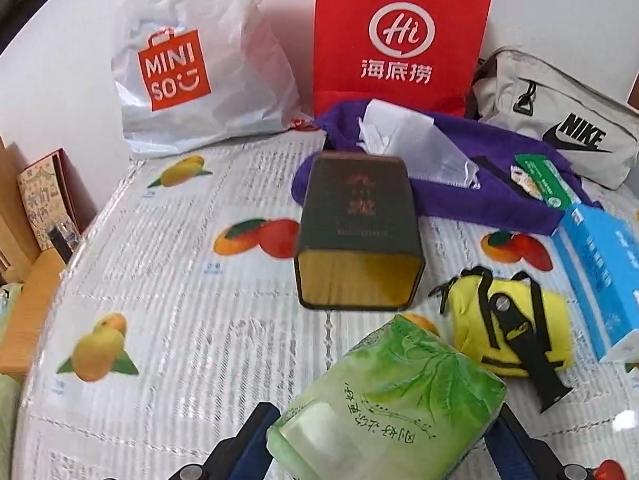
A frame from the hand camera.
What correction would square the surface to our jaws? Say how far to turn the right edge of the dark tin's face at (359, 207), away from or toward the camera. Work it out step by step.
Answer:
Normal (right, down, forward): x=-0.03, y=-0.72, z=-0.70
Line between the fingertips: x=0.98, y=-0.02, z=-0.18
Result: Turn it 6 degrees toward the camera.
